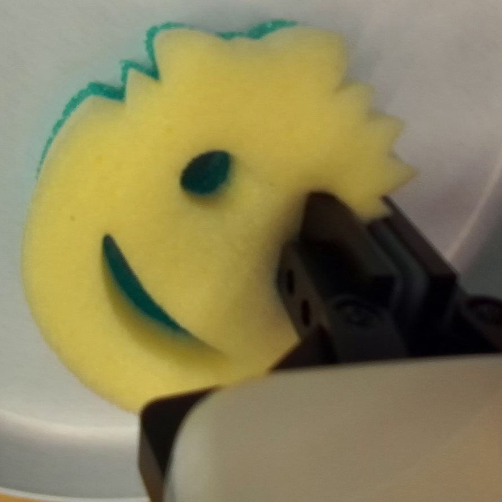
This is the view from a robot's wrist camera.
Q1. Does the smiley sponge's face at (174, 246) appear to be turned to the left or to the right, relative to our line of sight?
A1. right

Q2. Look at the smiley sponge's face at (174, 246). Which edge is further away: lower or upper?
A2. lower

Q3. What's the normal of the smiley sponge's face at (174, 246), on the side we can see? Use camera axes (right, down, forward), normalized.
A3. (0.27, 0.40, -0.88)

